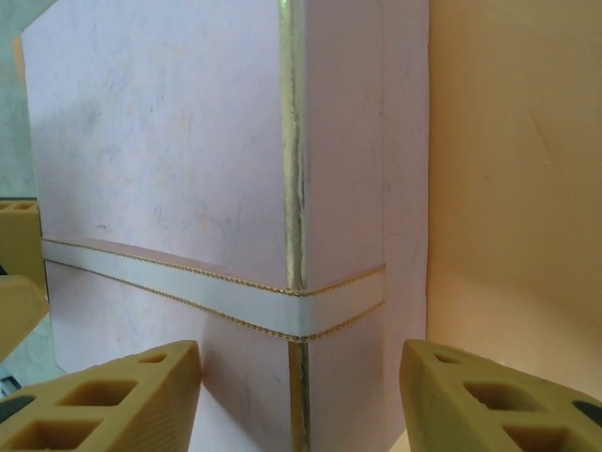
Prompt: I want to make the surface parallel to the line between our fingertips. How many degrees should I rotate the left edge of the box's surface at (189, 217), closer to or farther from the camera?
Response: turn it 39° closer to the camera

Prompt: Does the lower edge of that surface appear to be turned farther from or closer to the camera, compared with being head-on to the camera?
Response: farther

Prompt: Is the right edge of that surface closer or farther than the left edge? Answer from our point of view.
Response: closer

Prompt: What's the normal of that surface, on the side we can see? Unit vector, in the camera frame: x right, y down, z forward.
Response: x=-0.63, y=0.10, z=-0.77

